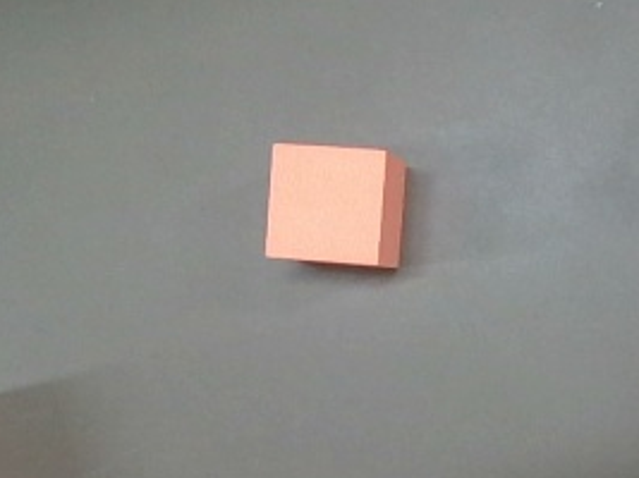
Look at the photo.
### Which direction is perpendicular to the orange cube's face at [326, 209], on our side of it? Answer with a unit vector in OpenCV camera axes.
(-0.25, -0.03, -0.97)

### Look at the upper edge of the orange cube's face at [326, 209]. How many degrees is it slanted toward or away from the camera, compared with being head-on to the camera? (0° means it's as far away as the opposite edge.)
4° away

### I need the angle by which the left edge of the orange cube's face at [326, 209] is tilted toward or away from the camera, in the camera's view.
14° away

